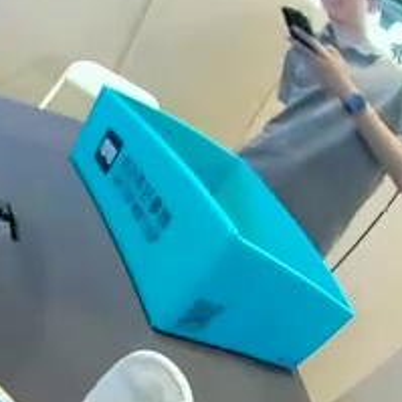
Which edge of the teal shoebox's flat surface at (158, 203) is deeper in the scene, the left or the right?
the left edge
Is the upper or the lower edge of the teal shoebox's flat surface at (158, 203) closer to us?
the lower edge
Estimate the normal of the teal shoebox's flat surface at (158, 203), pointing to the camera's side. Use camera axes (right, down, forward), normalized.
(-0.67, -0.32, -0.67)
